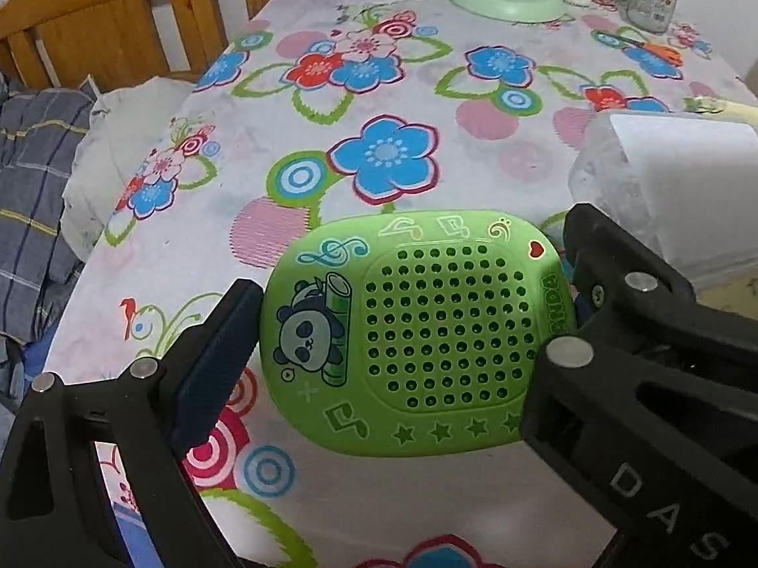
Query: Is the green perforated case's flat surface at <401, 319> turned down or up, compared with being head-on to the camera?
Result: Up
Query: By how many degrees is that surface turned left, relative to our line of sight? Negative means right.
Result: 0
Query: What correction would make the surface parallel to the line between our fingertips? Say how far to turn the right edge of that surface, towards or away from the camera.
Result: Turn it 1° towards the camera
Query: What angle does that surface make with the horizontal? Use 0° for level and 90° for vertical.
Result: 12°
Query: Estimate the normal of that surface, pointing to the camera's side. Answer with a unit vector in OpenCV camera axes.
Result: [-0.06, -0.29, -0.96]
